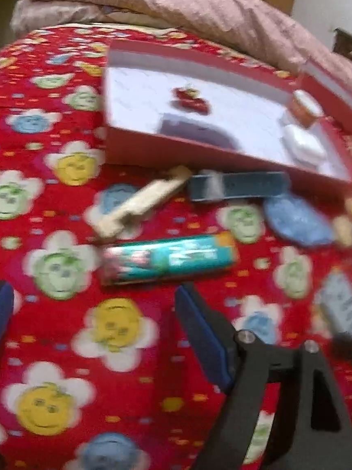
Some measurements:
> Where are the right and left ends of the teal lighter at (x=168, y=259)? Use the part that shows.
(x=237, y=248) and (x=99, y=267)
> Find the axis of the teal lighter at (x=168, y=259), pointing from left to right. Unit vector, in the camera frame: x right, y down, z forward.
[0.93, -0.10, 0.34]
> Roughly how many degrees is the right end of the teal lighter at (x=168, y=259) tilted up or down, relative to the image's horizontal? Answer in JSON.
{"direction": "up", "degrees": 8}
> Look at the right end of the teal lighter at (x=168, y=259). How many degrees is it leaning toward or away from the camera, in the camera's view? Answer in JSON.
{"direction": "away", "degrees": 19}
